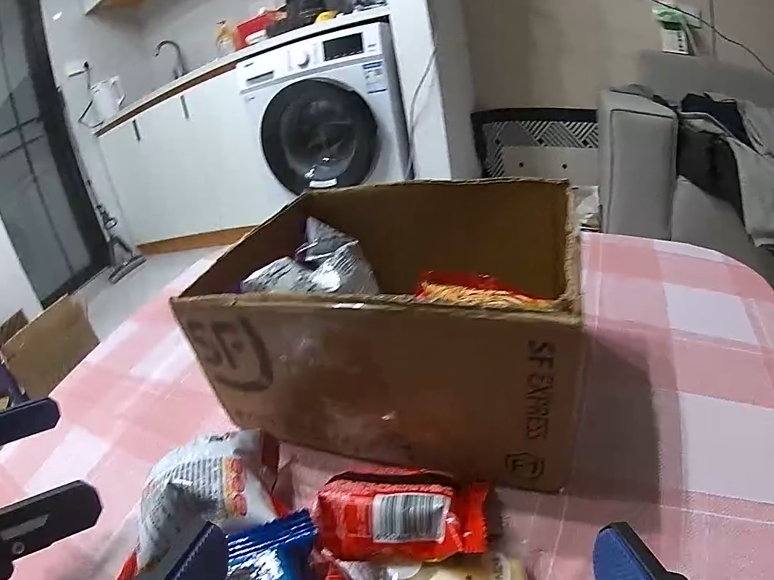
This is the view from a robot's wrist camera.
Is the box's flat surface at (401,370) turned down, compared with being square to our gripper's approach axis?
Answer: yes
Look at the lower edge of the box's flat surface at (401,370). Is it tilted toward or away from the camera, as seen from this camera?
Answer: away from the camera
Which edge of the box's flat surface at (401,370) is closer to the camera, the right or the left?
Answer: the right edge
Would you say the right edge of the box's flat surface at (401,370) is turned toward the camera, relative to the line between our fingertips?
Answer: yes
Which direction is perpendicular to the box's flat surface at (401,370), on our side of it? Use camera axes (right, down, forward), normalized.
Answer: [-0.38, 0.51, -0.77]
